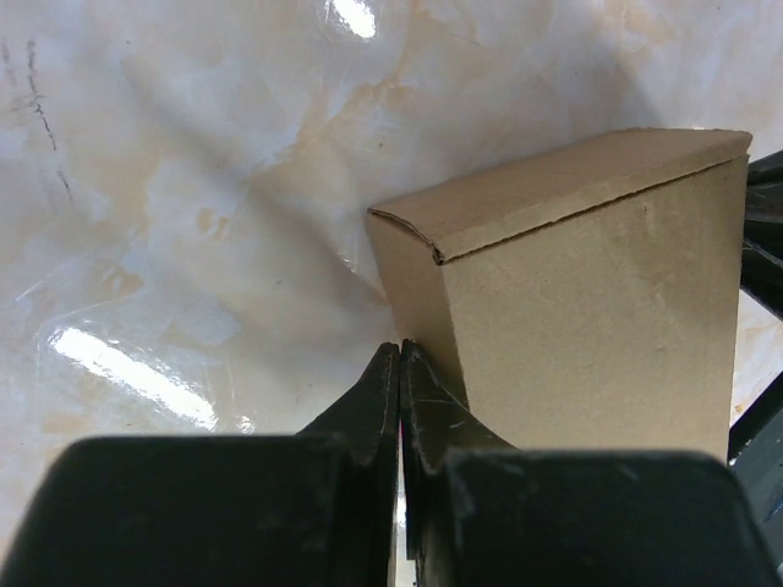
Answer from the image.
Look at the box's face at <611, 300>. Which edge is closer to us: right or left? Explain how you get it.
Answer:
Normal (right, down, forward): (0.32, 0.31, -0.90)
Result: left
